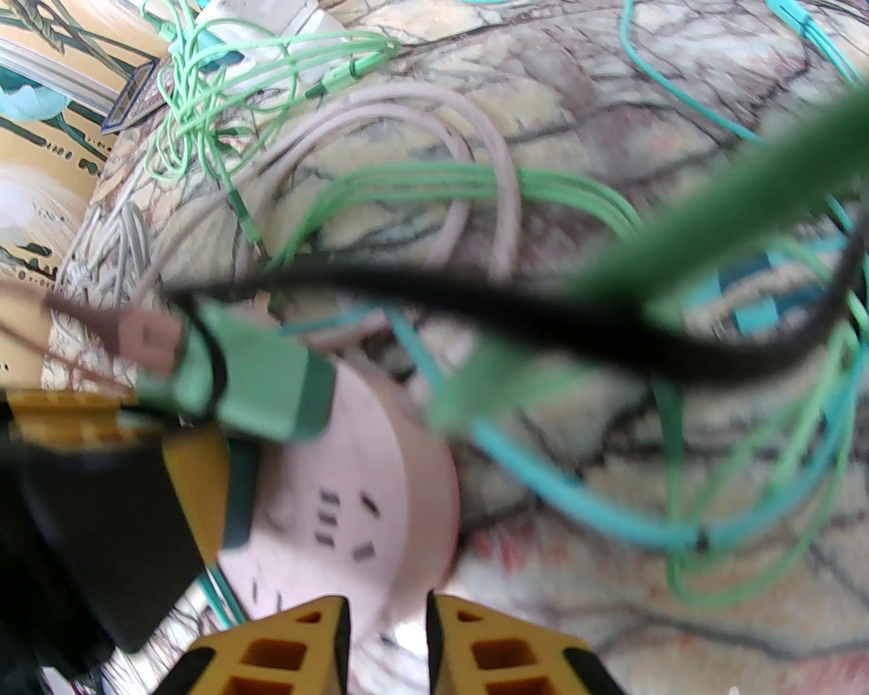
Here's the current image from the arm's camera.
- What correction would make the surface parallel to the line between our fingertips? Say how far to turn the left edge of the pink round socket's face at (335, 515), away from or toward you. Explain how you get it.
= Normal (right, down, forward): [-0.46, -0.21, -0.86]
Line between the fingertips: [1.00, -0.01, 0.09]
Result: turn it toward me by 33°
